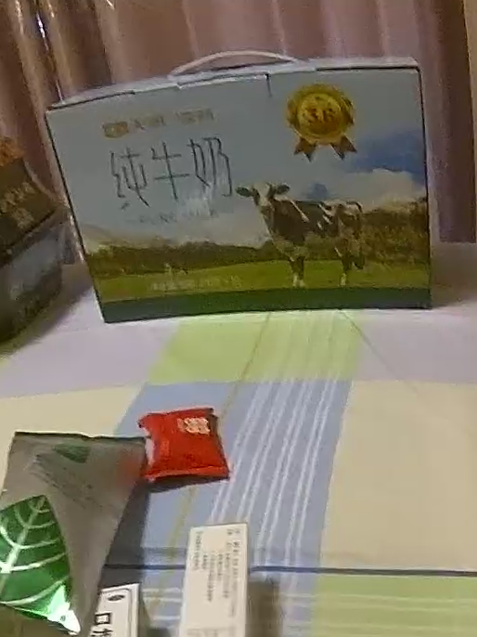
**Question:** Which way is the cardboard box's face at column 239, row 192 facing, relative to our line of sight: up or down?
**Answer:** down

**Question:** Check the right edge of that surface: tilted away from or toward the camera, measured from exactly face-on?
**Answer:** toward

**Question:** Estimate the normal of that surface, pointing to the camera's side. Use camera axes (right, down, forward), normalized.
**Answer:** [-0.16, 0.43, -0.89]

